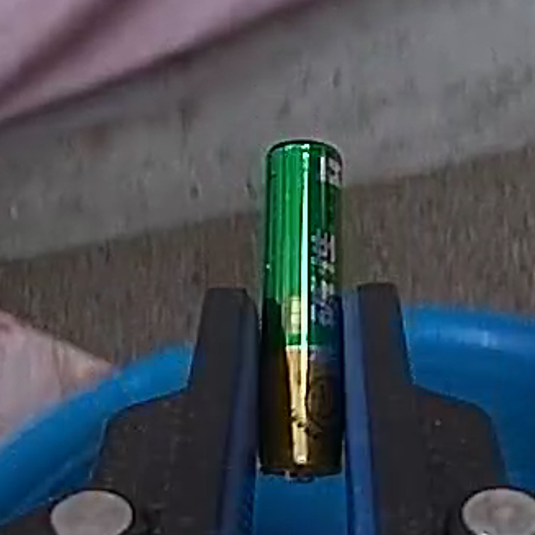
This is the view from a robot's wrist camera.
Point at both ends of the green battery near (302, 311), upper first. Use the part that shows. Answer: (299, 141) and (305, 480)
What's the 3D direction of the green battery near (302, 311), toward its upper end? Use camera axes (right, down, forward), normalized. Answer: [0.00, -0.93, 0.38]
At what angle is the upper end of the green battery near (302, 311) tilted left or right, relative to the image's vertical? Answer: Left by 1 degree.
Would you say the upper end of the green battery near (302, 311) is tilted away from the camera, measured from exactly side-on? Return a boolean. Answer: True
